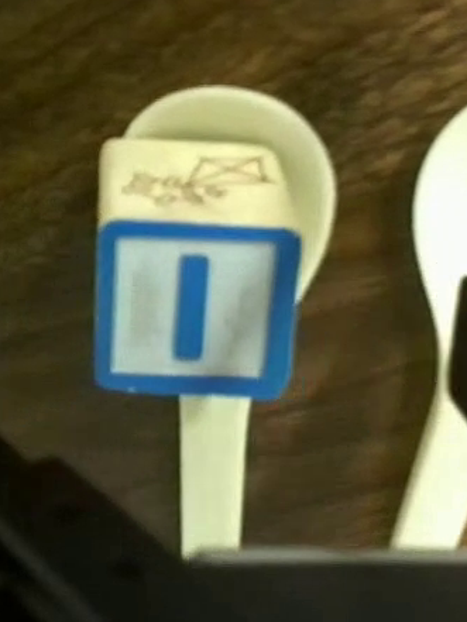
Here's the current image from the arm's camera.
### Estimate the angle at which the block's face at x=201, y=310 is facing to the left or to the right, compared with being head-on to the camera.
Right by 2°

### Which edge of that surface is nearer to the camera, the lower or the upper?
Upper

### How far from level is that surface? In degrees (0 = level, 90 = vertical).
3°

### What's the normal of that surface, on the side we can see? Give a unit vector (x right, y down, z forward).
(0.06, 0.49, -0.87)

